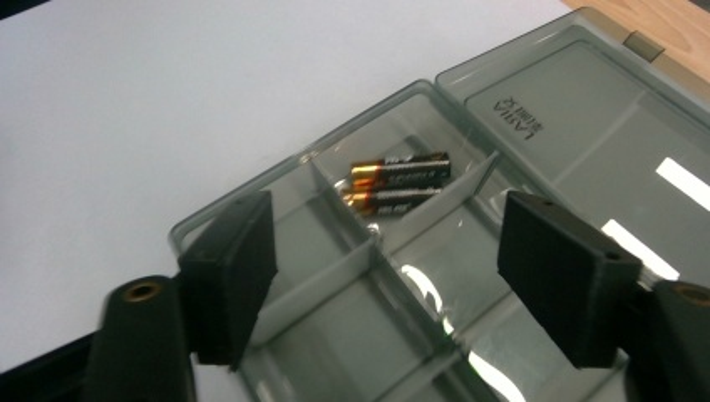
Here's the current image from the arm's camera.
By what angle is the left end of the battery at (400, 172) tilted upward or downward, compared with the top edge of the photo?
6 degrees down
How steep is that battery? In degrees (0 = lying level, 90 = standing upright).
2 degrees
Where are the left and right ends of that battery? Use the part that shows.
(351, 177) and (450, 167)
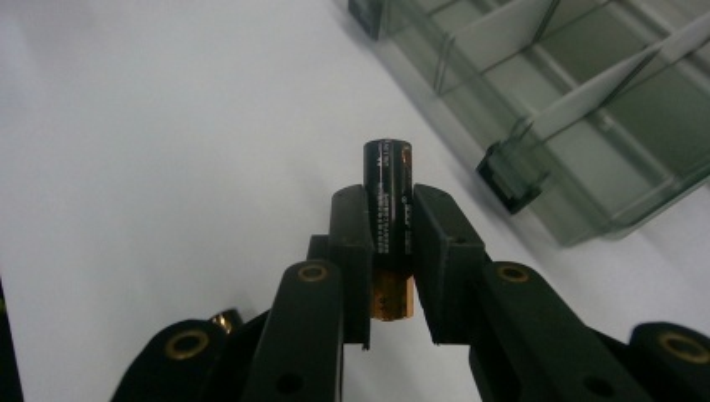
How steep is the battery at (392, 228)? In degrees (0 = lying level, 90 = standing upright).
14 degrees
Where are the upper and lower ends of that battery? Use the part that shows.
(389, 139) and (394, 320)
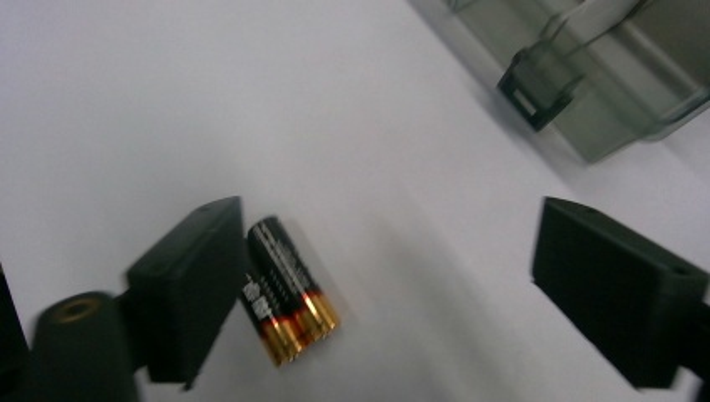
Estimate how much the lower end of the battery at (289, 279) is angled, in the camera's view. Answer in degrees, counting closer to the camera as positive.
7
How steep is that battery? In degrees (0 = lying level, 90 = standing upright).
2 degrees
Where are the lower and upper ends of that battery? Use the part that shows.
(326, 334) and (253, 224)
